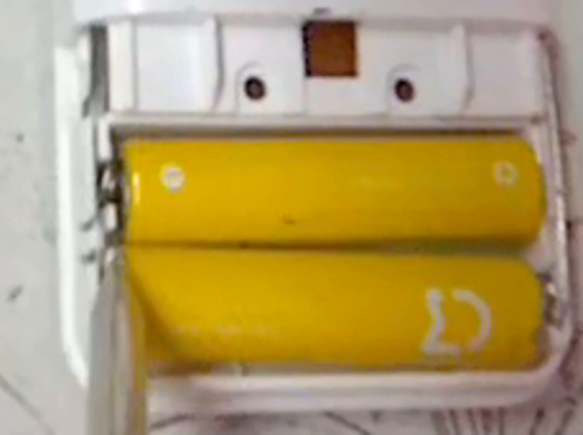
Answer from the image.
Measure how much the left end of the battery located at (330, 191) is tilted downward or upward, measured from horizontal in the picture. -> 0 deg.
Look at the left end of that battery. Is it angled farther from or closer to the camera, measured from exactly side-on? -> Closer.
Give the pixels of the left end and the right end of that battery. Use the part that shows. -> (120, 191) and (545, 191)
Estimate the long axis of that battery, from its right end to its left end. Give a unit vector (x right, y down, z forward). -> (-0.97, 0.01, -0.23)
